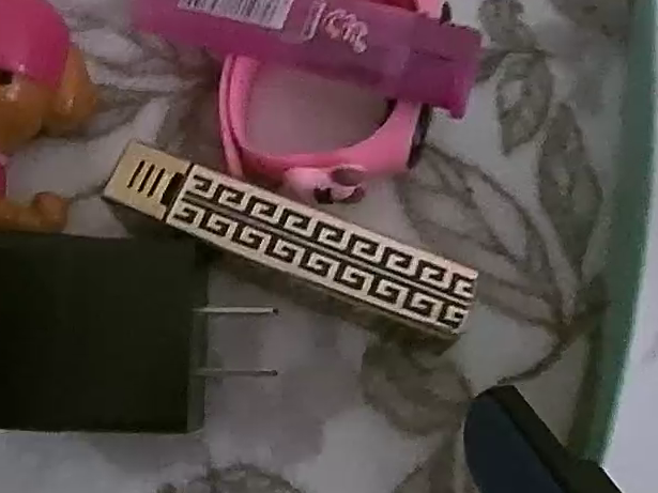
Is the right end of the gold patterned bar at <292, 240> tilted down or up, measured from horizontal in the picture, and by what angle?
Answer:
down by 23 degrees
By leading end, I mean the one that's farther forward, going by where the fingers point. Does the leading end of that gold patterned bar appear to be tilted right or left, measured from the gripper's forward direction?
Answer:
left
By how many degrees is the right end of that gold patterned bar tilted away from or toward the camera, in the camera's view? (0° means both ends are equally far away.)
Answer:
toward by 6 degrees
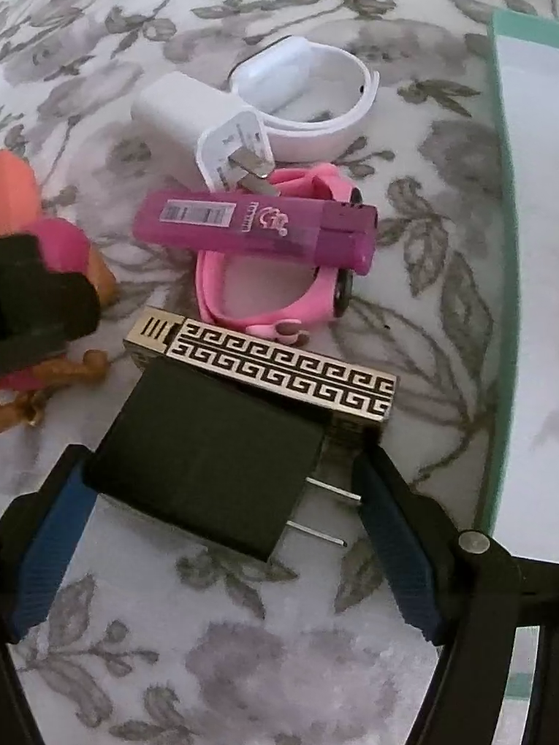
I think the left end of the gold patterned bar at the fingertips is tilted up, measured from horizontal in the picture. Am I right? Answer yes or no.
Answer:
yes
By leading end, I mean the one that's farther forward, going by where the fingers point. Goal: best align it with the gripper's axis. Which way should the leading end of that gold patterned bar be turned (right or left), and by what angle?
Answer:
turn it right by 63 degrees
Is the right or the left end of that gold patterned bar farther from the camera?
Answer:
left
